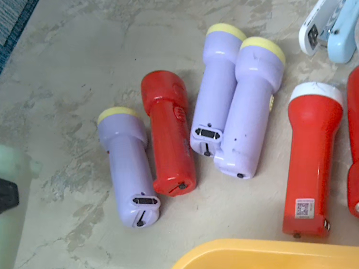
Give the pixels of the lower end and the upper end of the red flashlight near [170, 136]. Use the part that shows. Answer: [178, 195] and [161, 70]
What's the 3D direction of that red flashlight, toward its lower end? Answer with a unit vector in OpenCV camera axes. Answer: [0.09, 0.82, -0.57]
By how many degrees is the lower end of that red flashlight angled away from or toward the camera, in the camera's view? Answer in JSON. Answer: {"direction": "toward", "degrees": 36}
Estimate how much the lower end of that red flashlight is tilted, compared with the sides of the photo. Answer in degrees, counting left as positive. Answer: -8
